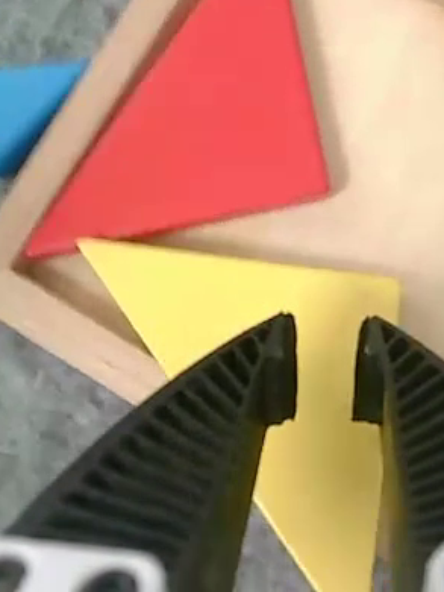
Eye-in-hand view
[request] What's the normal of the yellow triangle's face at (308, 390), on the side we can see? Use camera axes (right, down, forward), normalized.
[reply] (-0.25, -0.07, -0.97)
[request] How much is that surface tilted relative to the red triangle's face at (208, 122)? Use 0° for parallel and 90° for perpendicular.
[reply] 1 degree
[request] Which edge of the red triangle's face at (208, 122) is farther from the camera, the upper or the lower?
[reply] the upper edge
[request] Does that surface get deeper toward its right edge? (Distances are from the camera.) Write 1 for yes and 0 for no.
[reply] 0
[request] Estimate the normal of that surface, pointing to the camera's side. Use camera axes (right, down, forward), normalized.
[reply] (-0.24, -0.08, -0.97)
